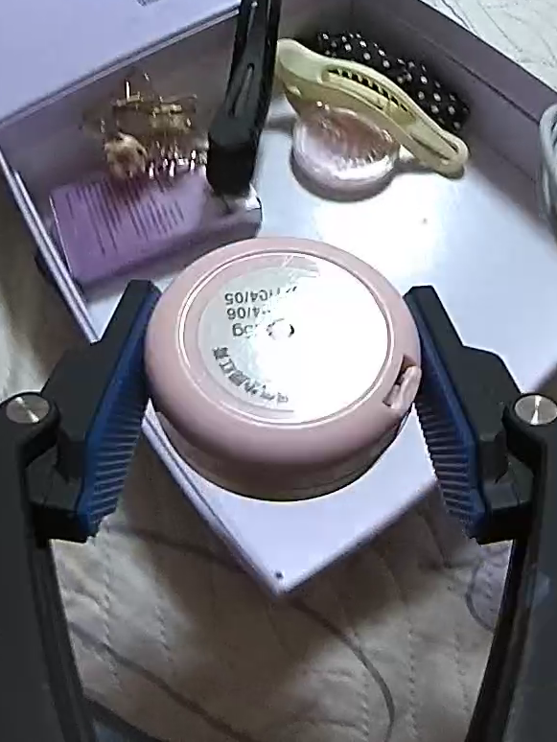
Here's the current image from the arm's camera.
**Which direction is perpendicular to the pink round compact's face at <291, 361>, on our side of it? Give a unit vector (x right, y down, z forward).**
(0.08, -0.44, -0.90)

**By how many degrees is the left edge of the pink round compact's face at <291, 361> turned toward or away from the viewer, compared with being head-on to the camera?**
6° toward

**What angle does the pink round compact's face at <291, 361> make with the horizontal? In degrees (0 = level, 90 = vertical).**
4°

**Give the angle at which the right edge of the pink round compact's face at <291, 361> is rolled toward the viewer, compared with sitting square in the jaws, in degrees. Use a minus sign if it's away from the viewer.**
-3

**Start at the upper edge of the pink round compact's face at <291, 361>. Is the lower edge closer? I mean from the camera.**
yes

